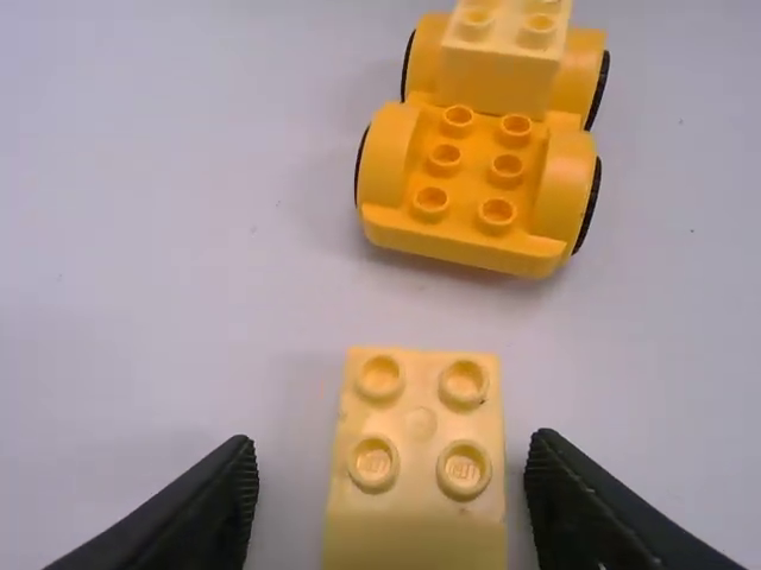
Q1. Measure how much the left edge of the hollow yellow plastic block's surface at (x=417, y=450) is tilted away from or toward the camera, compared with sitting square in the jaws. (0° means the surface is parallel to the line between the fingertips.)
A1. 3 deg away

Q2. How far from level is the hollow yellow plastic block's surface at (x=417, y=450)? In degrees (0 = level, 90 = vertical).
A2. 2 deg

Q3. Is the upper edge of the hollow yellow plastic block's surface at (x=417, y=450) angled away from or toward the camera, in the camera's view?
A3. away

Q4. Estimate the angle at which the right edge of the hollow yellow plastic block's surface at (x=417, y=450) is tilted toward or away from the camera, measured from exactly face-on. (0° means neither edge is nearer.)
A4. 1 deg toward

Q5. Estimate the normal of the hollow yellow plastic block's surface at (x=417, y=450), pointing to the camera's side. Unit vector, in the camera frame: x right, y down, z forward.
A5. x=-0.08, y=-0.56, z=-0.83

